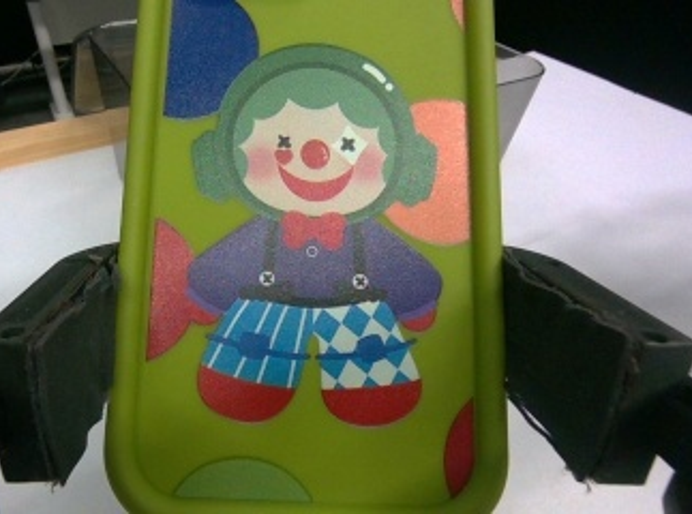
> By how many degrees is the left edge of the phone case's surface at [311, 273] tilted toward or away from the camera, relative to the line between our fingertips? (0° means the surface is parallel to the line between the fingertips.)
0 deg
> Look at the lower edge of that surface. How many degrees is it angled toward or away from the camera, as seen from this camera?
4 deg toward the camera
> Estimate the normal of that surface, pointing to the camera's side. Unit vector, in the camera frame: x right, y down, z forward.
(0.17, -0.10, -0.98)
